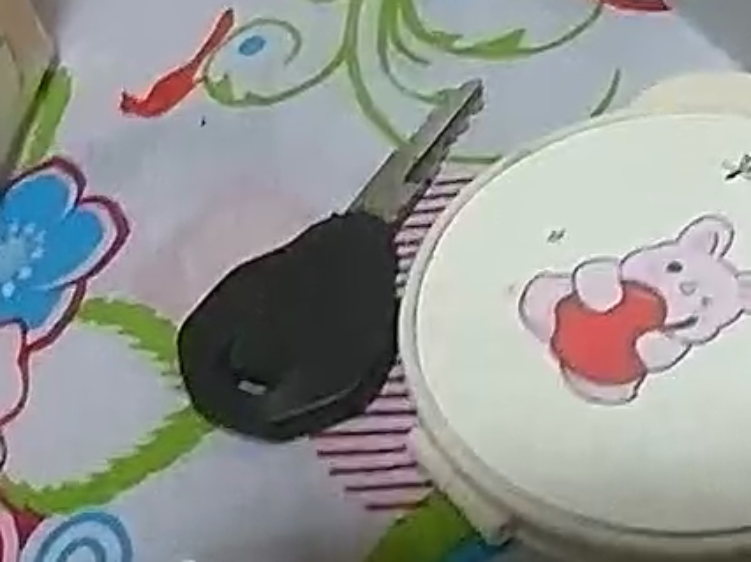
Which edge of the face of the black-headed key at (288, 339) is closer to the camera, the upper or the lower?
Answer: Lower
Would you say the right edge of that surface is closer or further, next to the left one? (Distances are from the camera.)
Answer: Closer
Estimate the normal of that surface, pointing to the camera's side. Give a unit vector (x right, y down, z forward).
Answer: (-0.22, -0.64, -0.74)
